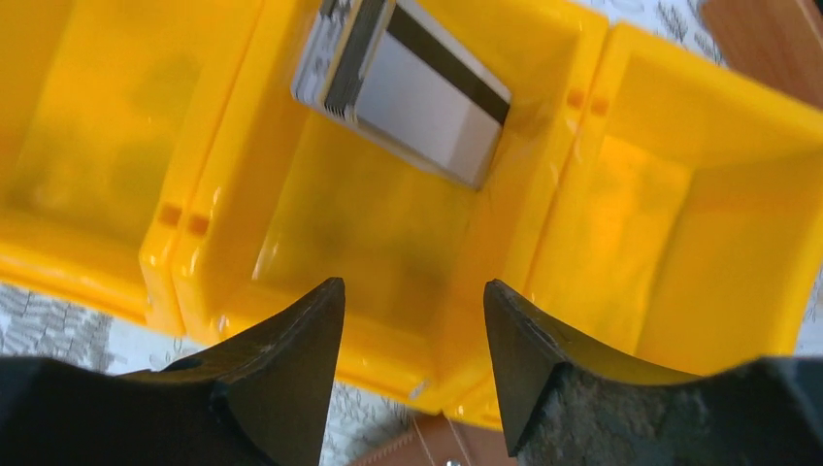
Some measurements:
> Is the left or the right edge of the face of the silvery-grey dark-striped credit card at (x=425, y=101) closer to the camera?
Left
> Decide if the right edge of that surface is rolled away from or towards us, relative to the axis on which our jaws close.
Away
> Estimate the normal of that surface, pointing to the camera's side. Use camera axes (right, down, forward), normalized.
(0.62, 0.23, -0.75)
